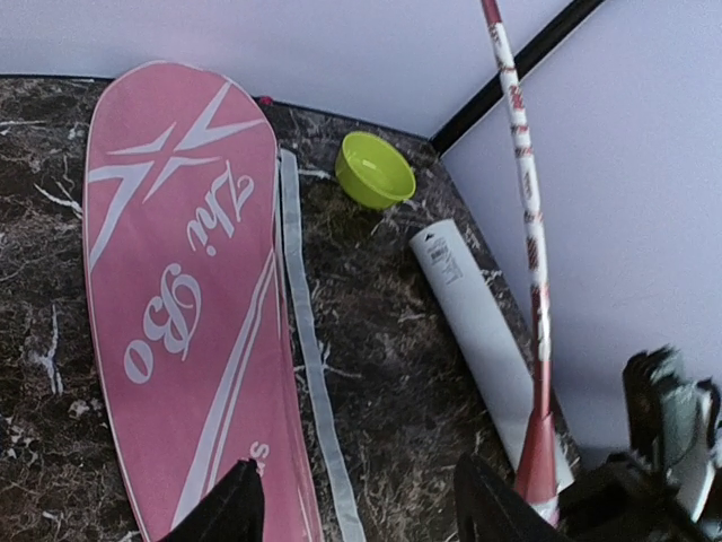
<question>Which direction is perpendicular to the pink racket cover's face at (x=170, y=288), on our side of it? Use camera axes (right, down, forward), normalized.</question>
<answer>[0.55, -0.49, -0.68]</answer>
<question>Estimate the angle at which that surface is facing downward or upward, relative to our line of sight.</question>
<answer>28° up</answer>
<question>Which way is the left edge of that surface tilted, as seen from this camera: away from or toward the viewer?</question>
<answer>toward</answer>
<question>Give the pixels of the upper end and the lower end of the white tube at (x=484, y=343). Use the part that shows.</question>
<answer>(x=432, y=225) and (x=530, y=463)</answer>
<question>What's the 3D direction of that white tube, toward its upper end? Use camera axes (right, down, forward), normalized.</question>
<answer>[-0.36, -0.90, 0.26]</answer>
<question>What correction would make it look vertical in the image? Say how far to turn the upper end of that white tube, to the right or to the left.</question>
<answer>turn it 22° right</answer>
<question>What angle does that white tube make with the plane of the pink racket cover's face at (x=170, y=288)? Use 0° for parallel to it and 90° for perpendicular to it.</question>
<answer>4°</answer>
